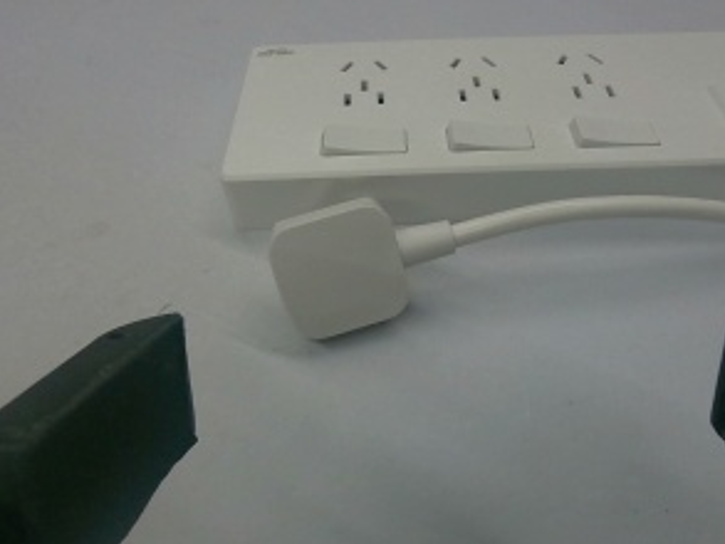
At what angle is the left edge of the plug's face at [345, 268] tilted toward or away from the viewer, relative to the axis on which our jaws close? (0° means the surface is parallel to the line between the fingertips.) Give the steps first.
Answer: Normal (right, down, forward): x=0.14, y=0.30, z=-0.94
Line between the fingertips: x=1.00, y=0.00, z=-0.06
Result: 11° toward.
